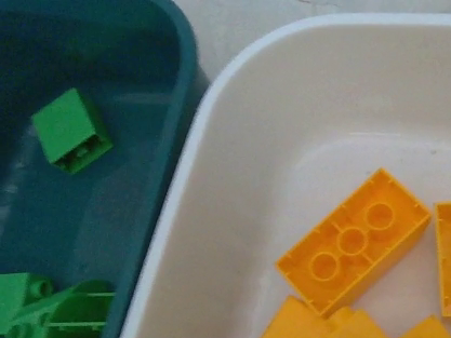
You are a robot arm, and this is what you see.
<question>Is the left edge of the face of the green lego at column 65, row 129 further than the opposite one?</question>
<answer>Yep.</answer>
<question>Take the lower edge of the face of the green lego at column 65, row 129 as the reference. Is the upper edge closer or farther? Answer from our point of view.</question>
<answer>Farther.</answer>
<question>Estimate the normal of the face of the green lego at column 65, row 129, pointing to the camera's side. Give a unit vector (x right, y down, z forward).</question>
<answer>x=-0.45, y=-0.40, z=-0.80</answer>
